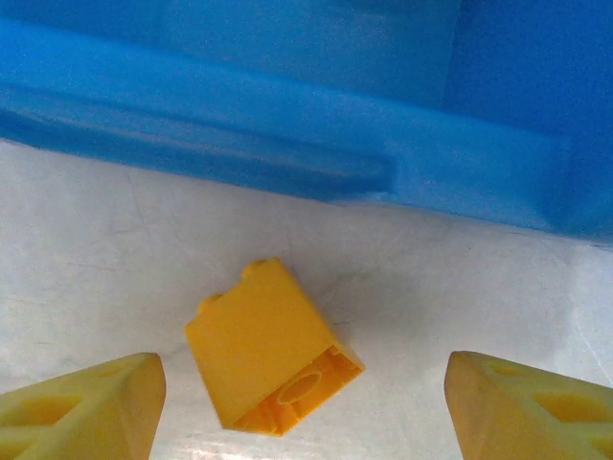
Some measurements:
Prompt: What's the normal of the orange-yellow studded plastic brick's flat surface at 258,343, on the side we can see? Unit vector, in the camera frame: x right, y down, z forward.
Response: (-0.30, -0.49, -0.82)

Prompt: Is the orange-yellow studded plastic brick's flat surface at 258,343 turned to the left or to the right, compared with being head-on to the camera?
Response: to the left

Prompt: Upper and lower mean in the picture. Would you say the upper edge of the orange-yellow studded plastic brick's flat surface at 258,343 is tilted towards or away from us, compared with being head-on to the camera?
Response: away from us

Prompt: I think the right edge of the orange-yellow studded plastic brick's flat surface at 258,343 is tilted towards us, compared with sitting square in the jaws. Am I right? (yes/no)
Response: yes

